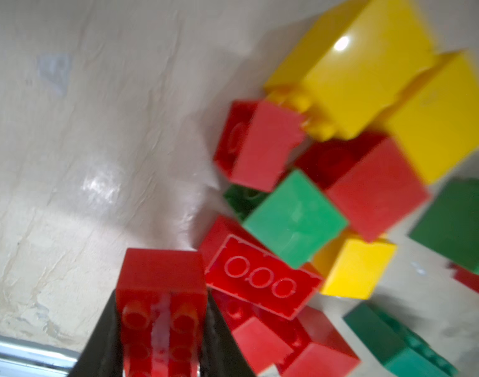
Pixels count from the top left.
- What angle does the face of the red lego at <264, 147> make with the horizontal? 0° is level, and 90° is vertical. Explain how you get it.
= Normal (right, down, forward): [0.31, 0.32, -0.90]
Up: [0.34, 0.36, -0.87]
Result: 3 deg
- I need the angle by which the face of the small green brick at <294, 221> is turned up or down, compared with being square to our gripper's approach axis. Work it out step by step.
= Normal (right, down, forward): [0.34, 0.35, -0.87]
Fingers: [-0.30, -0.47, 0.83]
Result: 8 deg up
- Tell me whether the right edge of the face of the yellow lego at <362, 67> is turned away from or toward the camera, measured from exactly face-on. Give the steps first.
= Normal (right, down, forward): [0.33, 0.35, -0.88]
Result: Away from the camera
